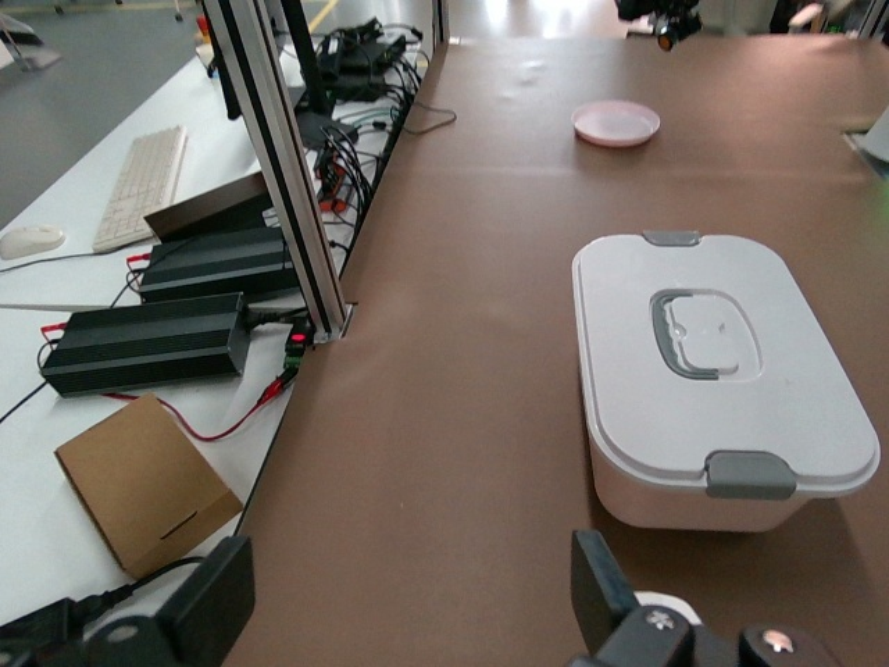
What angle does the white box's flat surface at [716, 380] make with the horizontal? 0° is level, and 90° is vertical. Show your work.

Normal (right, down, forward): [-0.07, -0.69, -0.72]
Up: [-0.07, -0.70, -0.71]
Result: 1°

